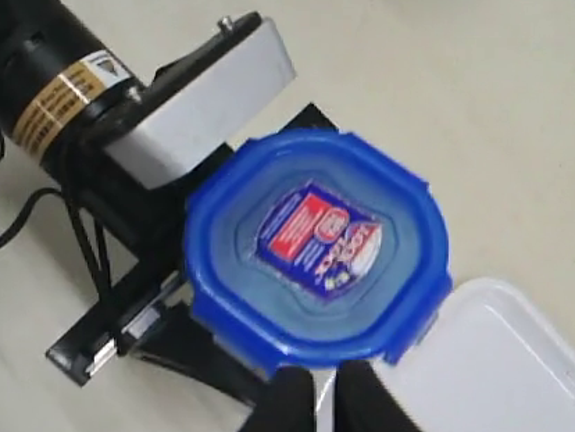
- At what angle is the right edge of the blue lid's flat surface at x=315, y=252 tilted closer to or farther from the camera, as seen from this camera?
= 5° farther from the camera
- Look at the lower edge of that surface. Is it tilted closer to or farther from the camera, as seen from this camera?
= Closer to the camera
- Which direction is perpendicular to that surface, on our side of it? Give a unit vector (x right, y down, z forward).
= x=0.05, y=-0.43, z=-0.90
